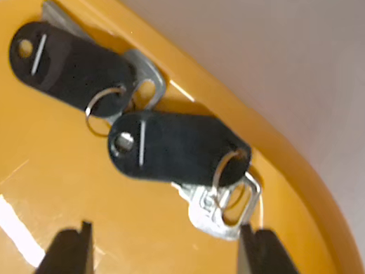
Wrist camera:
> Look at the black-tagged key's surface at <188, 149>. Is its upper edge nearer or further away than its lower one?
Nearer
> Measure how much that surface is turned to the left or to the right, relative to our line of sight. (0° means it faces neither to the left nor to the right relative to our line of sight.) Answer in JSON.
{"direction": "none", "degrees": 0}
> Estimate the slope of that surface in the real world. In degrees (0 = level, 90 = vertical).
5 deg
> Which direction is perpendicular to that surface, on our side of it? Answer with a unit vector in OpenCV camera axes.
(-0.01, 0.24, -0.97)
